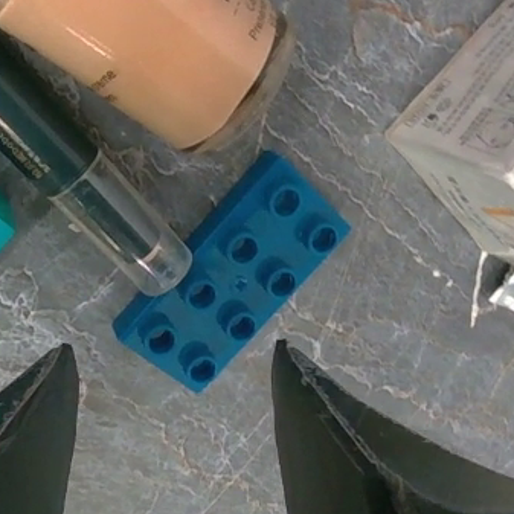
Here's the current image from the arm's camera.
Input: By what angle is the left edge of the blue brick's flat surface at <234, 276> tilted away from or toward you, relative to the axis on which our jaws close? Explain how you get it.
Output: Normal (right, down, forward): (0.35, 0.33, -0.88)
Line between the fingertips: (0.99, 0.00, 0.11)
Result: Toward by 15 deg.
